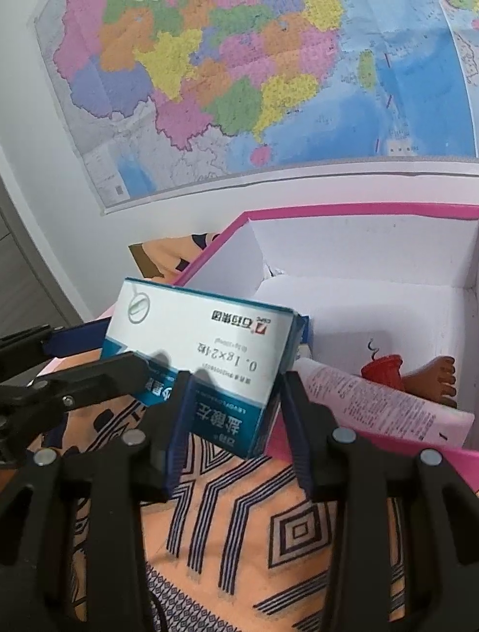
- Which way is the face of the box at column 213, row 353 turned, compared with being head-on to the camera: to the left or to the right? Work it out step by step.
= Normal (right, down, forward): x=-0.46, y=-0.24, z=-0.85
Result: To the left
